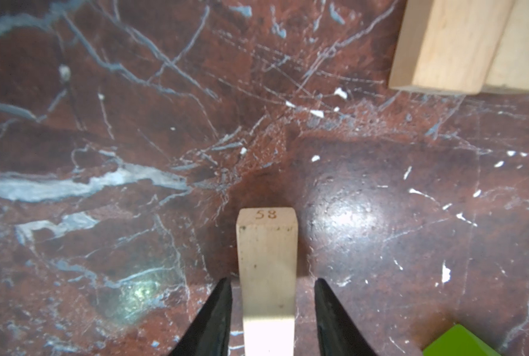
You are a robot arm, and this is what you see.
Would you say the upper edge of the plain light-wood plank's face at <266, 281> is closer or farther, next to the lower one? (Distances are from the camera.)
closer

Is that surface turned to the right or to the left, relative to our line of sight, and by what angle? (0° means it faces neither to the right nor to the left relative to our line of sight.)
1° left

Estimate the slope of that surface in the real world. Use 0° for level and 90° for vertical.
2°

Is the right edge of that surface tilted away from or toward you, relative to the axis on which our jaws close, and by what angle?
1° away

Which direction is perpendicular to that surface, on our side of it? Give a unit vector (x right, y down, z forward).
[-0.03, 0.30, -0.95]

